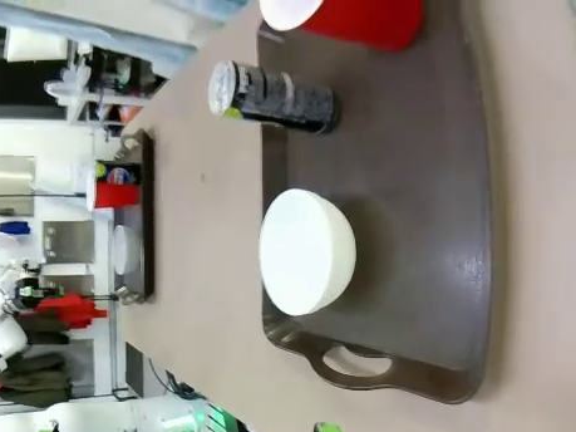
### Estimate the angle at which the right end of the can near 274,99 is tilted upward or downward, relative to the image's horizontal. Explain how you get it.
Ends: right 339,116; left 208,86
Result: down by 13 deg

